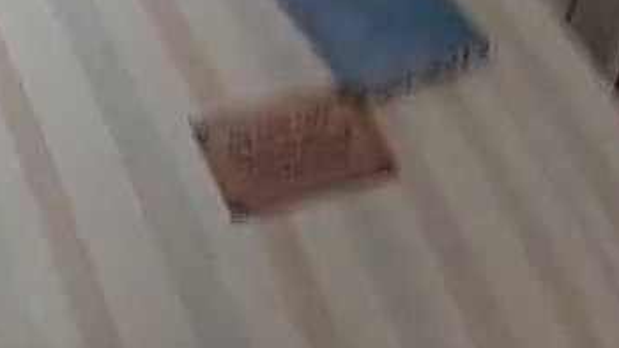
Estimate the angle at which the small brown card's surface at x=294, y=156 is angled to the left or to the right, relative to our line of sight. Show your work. Normal (right, down, forward): [0.08, -0.60, -0.80]
Result: 5 deg to the right
